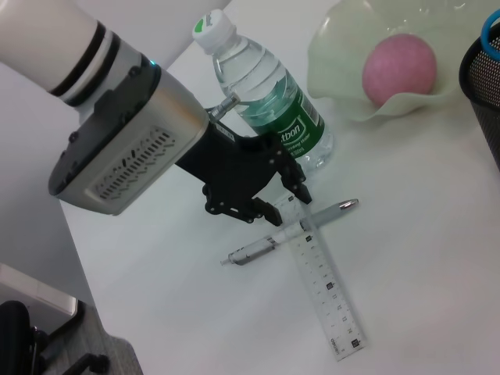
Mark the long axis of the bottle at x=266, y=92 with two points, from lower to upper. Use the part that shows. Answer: x=327, y=161 and x=201, y=18
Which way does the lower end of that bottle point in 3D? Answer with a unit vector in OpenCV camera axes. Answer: [0.64, 0.61, 0.46]
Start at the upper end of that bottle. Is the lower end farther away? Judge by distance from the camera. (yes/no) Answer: yes
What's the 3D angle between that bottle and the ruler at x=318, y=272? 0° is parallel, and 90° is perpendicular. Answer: 80 deg
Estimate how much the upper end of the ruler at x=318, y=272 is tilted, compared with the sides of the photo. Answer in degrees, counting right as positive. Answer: -20
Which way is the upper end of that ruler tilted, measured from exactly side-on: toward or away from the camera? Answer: away
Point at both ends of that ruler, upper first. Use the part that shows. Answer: x=290, y=195 and x=349, y=356
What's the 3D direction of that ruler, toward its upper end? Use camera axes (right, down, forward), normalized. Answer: [-0.18, -0.65, 0.74]
